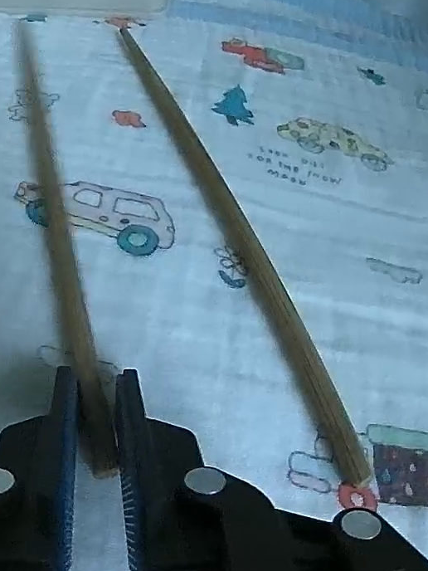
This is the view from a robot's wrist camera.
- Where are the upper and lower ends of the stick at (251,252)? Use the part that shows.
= (118,30) and (361,484)
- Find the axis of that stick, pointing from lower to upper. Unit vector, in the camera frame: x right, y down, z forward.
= x=-0.36, y=-0.78, z=0.50
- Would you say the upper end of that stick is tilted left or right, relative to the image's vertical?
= Left
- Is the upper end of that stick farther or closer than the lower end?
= Farther
